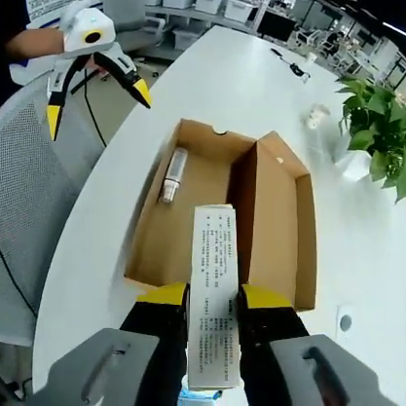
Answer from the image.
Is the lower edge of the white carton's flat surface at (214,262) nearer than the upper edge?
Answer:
Yep
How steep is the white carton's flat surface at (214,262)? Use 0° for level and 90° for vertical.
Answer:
11 degrees
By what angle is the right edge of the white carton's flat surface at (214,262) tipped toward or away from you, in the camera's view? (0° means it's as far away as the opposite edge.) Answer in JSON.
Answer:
{"direction": "away", "degrees": 5}
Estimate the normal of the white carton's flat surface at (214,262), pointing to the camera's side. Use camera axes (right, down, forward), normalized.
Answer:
(0.04, -0.54, -0.84)
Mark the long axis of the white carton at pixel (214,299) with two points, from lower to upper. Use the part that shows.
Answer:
(214,389) and (214,205)
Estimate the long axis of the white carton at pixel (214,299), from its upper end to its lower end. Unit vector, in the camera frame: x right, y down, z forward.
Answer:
(-0.03, 0.88, -0.48)
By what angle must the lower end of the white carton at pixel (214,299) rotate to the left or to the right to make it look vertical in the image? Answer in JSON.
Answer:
{"turn": "none", "degrees": 0}
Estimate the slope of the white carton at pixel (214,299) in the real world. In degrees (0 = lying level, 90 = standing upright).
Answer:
1 degree
